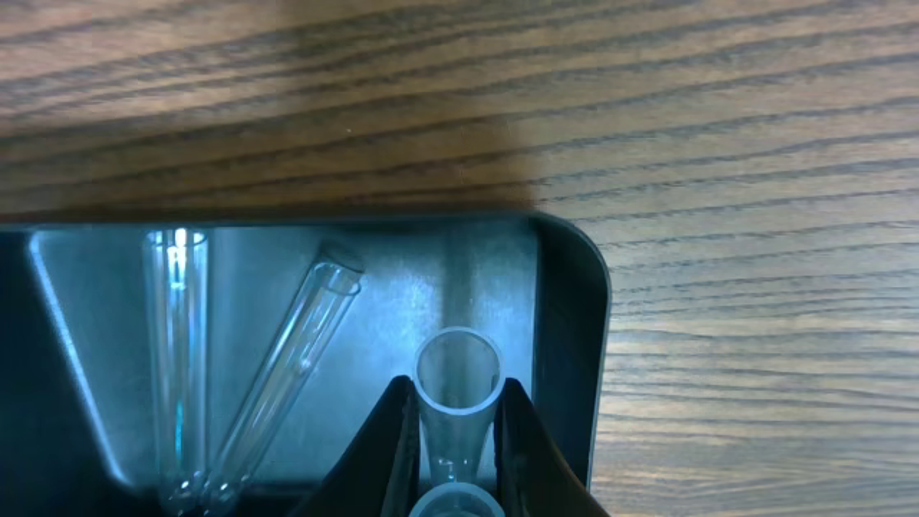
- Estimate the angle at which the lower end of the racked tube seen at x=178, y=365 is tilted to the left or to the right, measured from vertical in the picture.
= 0 degrees
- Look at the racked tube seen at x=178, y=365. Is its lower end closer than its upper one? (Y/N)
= N
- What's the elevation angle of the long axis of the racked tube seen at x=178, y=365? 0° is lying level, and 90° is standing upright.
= 1 degree
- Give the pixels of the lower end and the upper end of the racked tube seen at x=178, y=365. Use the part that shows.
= x=179, y=514 and x=178, y=228
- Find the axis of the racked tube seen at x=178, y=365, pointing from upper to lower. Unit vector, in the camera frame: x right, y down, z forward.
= x=-0.19, y=0.94, z=0.30
